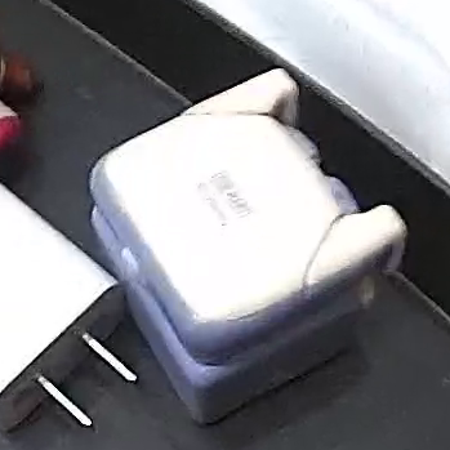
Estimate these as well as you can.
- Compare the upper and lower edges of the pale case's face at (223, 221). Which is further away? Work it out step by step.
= Normal (right, down, forward): (-0.01, -0.46, -0.89)
Result: the upper edge
